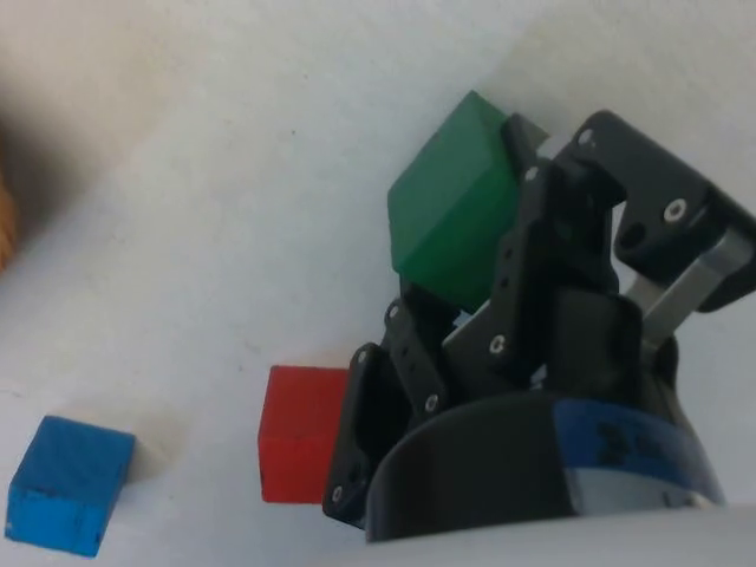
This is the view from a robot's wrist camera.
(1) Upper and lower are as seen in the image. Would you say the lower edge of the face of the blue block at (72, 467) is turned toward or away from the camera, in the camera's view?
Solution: Toward the camera.
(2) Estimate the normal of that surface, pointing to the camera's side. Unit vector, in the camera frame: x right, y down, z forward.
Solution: x=0.34, y=-0.73, z=-0.59
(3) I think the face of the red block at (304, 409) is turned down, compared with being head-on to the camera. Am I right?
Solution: No.
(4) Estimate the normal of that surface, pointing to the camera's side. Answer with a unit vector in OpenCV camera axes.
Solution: x=0.05, y=-0.80, z=-0.60
